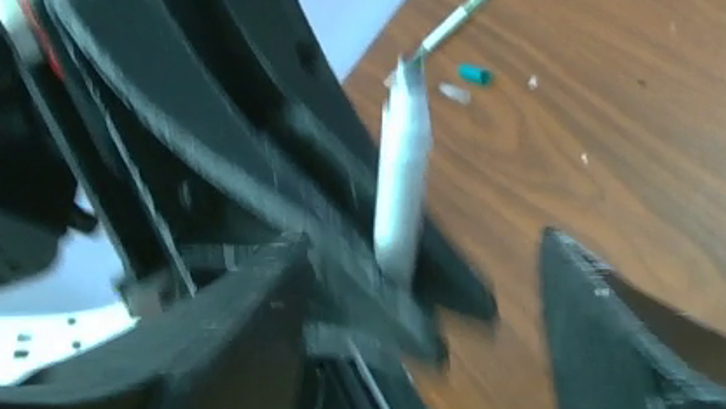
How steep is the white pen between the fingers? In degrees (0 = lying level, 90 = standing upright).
40 deg.
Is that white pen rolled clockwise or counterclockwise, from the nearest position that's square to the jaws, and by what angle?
4 deg CW.
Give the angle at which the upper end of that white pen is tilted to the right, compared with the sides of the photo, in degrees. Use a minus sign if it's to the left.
3
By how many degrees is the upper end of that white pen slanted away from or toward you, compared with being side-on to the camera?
36 deg toward.
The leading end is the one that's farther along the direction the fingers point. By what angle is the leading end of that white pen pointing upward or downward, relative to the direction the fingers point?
73 deg up.
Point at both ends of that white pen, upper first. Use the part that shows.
(408, 60) and (396, 286)
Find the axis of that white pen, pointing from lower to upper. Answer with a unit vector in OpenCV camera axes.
(0.01, -0.80, -0.60)
